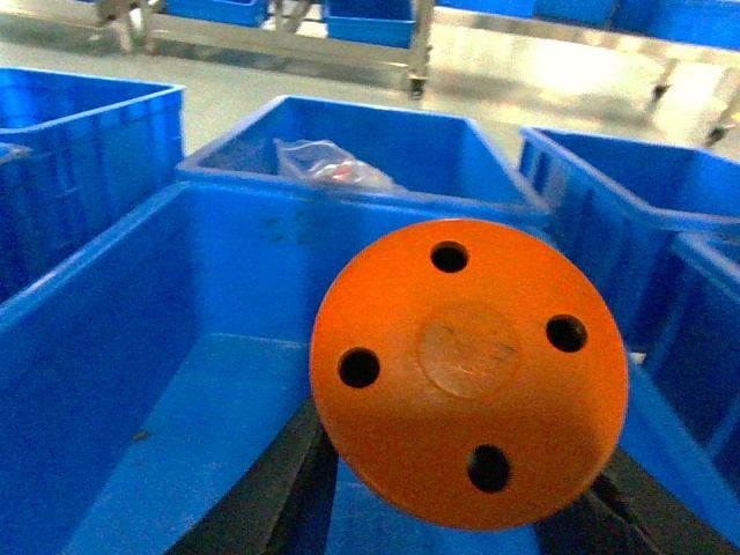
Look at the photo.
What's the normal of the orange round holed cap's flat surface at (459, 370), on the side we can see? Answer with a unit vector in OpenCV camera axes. (-0.12, -0.05, -0.99)
